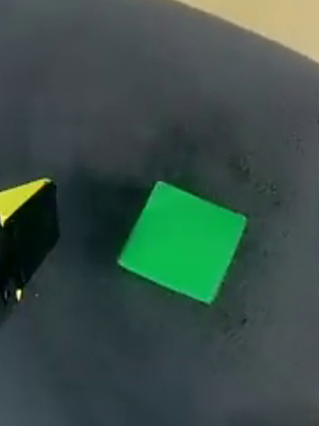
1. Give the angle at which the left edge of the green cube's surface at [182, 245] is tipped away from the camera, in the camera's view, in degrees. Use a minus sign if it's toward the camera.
-4
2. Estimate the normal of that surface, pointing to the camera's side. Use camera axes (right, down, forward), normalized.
(0.02, -0.06, -1.00)
